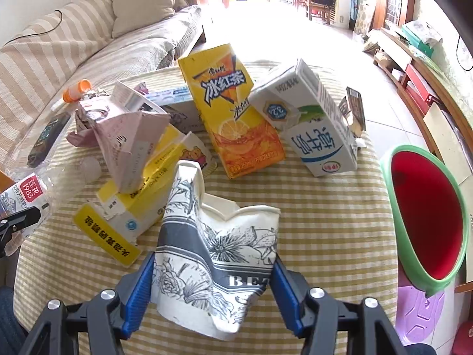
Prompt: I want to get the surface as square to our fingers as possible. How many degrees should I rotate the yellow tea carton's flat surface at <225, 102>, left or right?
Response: turn it right by 5°

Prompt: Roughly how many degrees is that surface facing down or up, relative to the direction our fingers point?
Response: up by 4°

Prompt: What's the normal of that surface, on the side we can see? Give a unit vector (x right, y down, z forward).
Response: (0.04, 0.07, -1.00)

